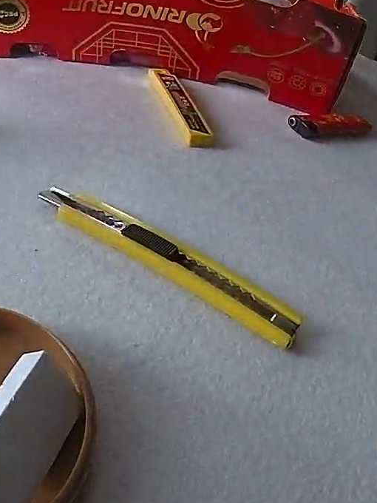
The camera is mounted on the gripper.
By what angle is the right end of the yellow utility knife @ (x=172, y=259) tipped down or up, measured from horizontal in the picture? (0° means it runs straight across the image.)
down by 30°
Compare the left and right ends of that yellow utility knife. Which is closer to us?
right
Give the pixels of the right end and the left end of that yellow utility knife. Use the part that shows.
(x=297, y=339) and (x=41, y=190)
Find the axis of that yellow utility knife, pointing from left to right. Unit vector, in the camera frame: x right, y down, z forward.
x=0.83, y=0.48, z=-0.27
